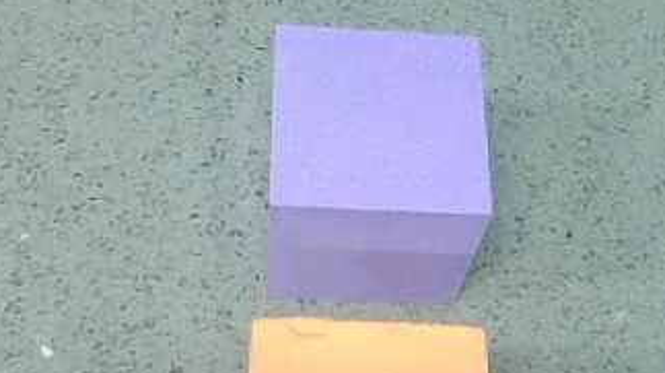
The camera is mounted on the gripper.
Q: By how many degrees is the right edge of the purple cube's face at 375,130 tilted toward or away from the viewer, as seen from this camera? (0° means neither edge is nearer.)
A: Away by 6 degrees
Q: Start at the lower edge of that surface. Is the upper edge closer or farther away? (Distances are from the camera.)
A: Farther away
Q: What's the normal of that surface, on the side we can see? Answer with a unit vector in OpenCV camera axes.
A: [0.05, -0.51, -0.86]
